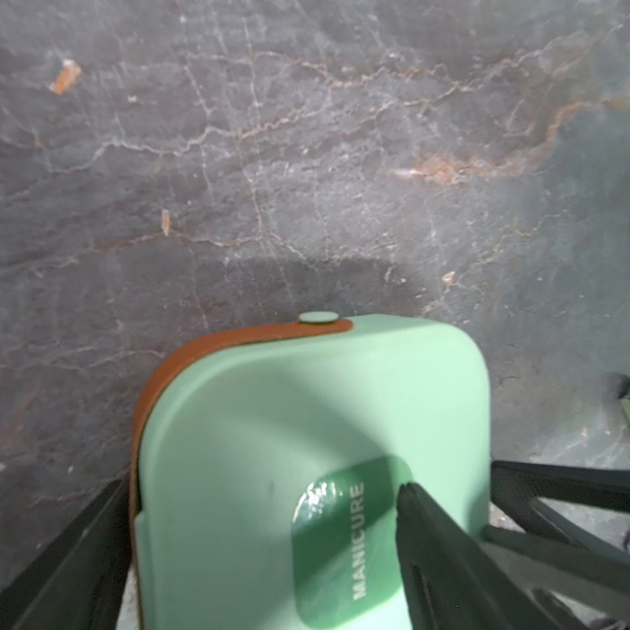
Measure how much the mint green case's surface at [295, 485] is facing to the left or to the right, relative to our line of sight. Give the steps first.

Normal (right, down, forward): [0.52, 0.04, -0.86]
Result: 30 degrees to the right.

